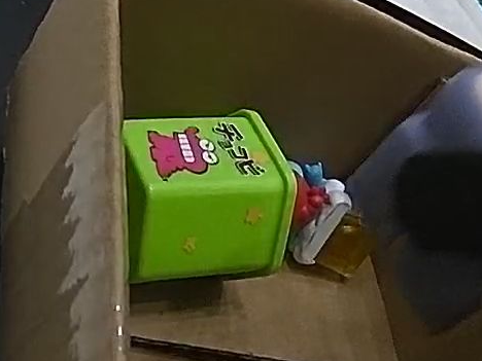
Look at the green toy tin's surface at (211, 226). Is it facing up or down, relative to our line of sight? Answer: down
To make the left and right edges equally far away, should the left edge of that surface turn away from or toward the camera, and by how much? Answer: turn it 24° away from the camera
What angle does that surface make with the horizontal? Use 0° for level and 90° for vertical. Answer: 60°
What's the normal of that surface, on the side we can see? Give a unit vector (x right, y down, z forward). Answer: x=0.38, y=0.47, z=-0.80
